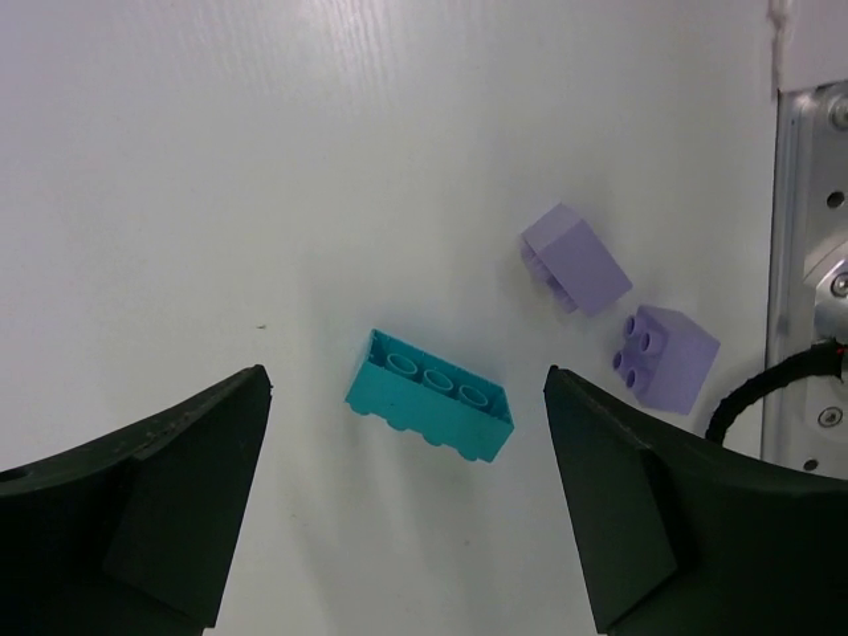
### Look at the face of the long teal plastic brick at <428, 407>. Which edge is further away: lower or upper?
Lower

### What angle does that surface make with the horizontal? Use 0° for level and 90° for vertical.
1 degree

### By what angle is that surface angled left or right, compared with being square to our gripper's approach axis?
Left by 1 degree

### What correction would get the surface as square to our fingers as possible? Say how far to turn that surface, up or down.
Turn it down by 28 degrees

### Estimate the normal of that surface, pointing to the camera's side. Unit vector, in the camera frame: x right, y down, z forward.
[-0.02, 0.37, -0.93]

